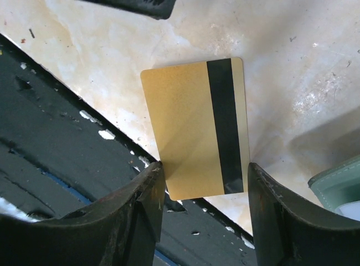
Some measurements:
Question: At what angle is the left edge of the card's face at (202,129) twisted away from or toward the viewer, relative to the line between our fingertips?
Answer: away by 7°

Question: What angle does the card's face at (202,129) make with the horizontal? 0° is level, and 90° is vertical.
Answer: 2°

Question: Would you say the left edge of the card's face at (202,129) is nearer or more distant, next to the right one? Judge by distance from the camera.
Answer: more distant

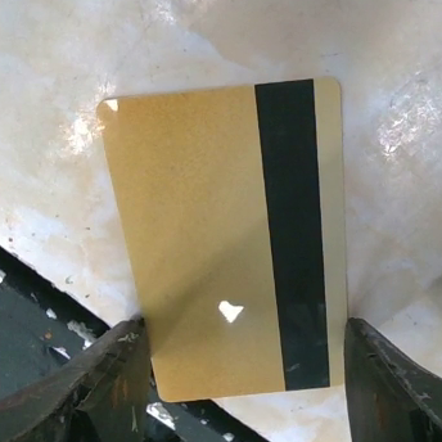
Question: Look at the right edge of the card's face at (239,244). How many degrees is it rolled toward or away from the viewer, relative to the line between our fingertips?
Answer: away by 1°

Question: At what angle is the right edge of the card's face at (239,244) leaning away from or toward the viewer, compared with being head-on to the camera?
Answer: toward by 1°

